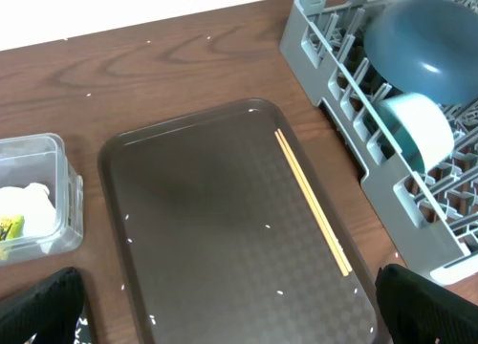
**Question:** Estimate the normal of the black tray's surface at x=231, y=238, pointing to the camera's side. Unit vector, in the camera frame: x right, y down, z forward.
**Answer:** x=0.09, y=-0.44, z=-0.89

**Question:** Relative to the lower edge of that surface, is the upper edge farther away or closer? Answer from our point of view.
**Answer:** farther away

